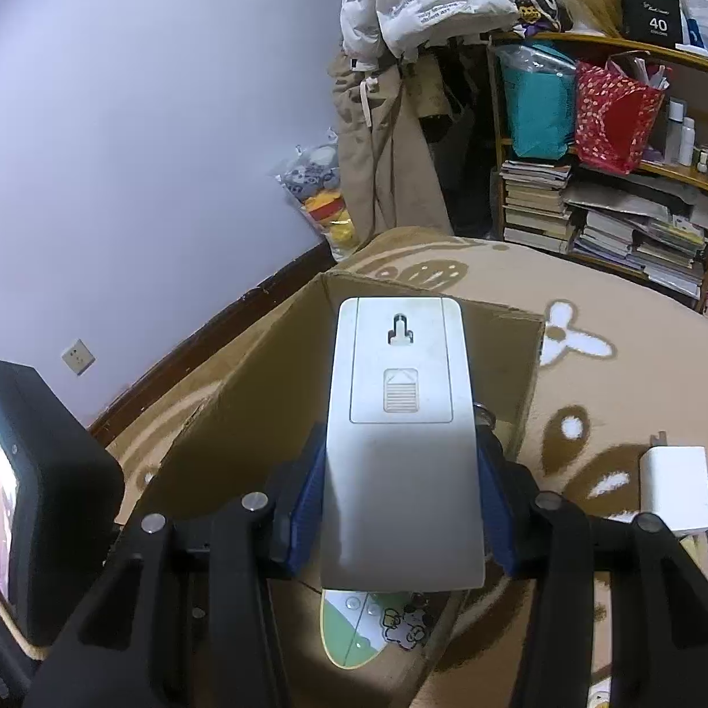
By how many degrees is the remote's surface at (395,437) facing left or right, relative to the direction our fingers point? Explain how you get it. Normal (right, down, forward): [-0.15, -0.48, -0.87]
Fingers: [0.12, -0.29, 0.95]
Result: left by 4 degrees
